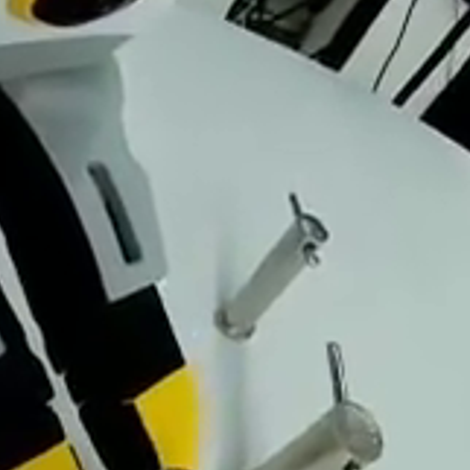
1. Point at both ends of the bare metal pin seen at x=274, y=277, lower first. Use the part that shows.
x=224, y=334 and x=324, y=219
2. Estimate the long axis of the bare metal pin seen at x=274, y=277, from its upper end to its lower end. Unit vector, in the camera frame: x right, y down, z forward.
x=-0.49, y=0.66, z=0.57
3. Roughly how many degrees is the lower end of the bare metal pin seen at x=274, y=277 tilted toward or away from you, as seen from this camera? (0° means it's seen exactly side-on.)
Away by 36 degrees
